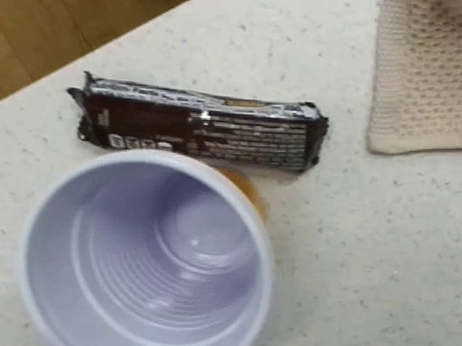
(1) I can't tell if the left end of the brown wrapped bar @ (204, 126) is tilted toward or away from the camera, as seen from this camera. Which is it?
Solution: Away from the camera.
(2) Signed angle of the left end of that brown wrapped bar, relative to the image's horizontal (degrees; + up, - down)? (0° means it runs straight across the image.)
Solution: 9
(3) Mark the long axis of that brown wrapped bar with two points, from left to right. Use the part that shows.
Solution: (66, 105) and (326, 146)
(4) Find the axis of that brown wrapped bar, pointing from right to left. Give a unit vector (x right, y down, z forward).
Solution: (-0.98, -0.12, 0.14)
